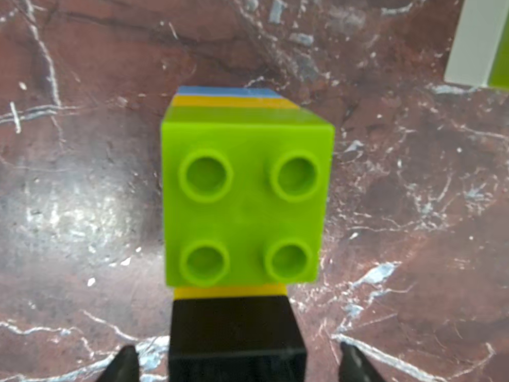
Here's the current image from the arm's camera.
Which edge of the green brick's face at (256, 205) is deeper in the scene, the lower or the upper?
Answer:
lower
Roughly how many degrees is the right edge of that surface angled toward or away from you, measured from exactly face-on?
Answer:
away by 10 degrees
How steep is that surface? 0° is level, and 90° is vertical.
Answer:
2 degrees
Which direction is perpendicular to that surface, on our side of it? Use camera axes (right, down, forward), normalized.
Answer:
[0.16, 0.34, -0.93]
